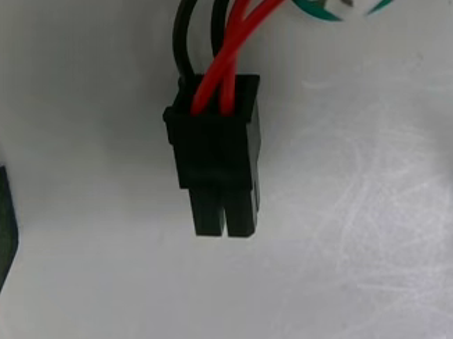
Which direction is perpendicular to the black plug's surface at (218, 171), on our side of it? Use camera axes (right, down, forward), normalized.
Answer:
(-0.11, 0.67, -0.73)
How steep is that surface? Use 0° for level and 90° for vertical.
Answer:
7°
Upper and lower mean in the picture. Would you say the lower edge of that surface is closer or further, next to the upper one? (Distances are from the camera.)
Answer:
further
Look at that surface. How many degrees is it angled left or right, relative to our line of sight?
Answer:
left by 9°
